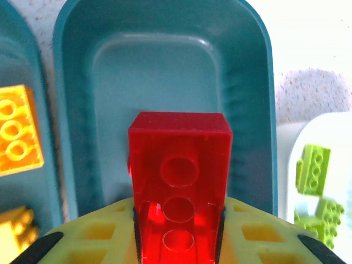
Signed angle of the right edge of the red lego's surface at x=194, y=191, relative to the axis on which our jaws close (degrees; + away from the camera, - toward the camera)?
2
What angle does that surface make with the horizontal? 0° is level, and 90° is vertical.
22 deg.
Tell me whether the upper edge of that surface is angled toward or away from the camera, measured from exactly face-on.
Toward the camera.
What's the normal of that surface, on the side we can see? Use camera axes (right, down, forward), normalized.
(0.02, 0.33, -0.94)
